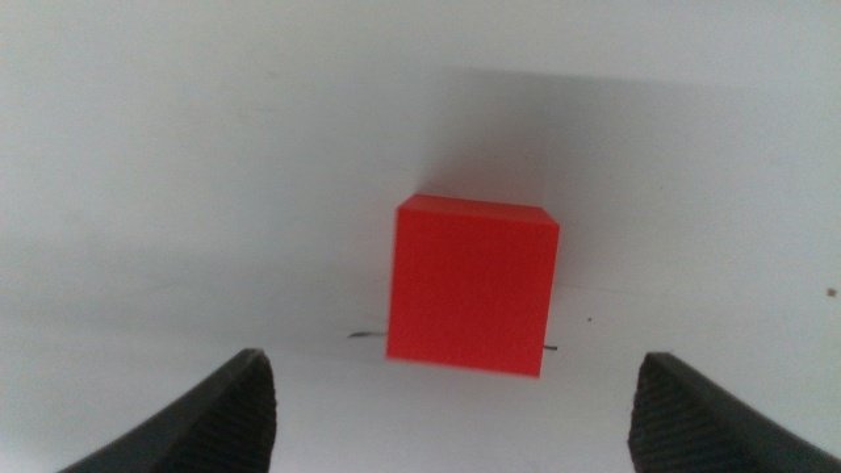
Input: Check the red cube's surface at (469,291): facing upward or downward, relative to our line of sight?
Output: Downward
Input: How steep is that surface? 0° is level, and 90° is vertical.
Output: 3 deg
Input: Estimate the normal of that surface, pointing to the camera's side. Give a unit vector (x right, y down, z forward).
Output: x=-0.12, y=0.18, z=-0.98
